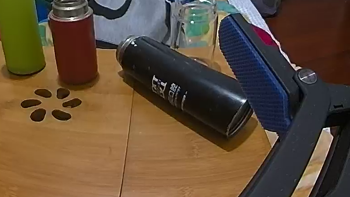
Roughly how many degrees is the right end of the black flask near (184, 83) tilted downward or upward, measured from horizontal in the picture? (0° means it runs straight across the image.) Downward by 31 degrees
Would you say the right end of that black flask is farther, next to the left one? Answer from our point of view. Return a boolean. False
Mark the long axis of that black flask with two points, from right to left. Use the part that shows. (248, 120) and (121, 43)
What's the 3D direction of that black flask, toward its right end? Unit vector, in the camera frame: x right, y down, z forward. (0.71, 0.51, -0.49)
